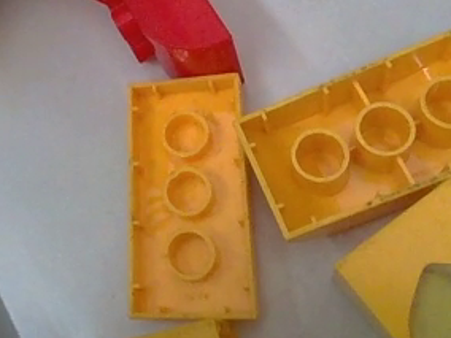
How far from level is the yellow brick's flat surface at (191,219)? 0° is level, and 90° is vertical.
1 degree
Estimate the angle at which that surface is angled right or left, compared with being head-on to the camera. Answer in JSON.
{"direction": "left", "degrees": 11}
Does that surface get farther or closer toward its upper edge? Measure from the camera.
Farther
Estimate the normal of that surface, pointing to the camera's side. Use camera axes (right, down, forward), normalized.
x=-0.14, y=-0.25, z=-0.96
